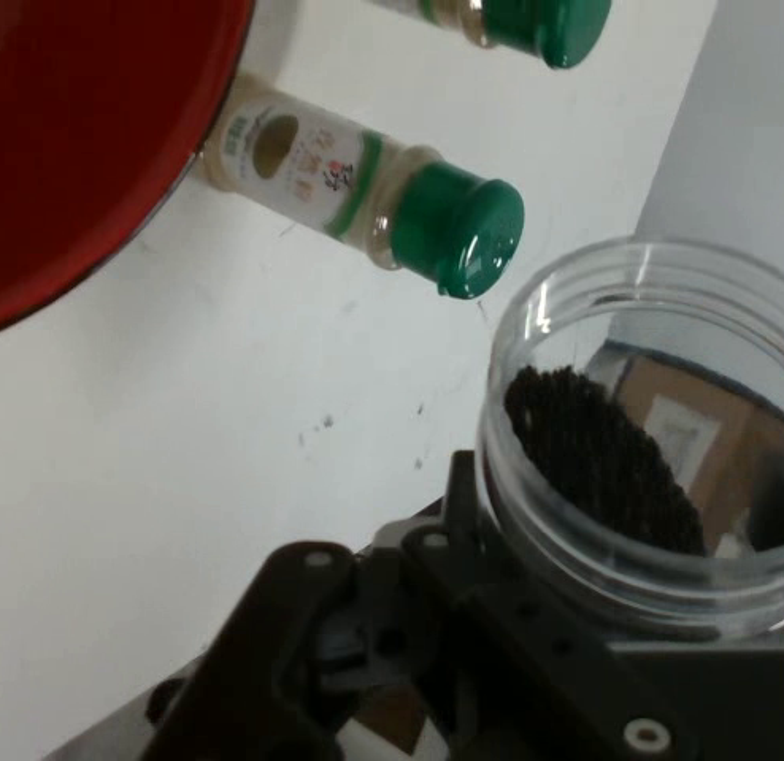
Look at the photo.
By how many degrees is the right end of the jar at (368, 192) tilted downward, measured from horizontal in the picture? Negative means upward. 24
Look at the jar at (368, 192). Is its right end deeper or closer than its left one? closer
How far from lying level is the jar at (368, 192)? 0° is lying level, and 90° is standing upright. 89 degrees
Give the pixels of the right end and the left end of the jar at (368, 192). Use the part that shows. (513, 255) and (213, 124)
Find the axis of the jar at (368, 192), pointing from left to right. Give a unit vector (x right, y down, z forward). [0.81, 0.42, -0.41]
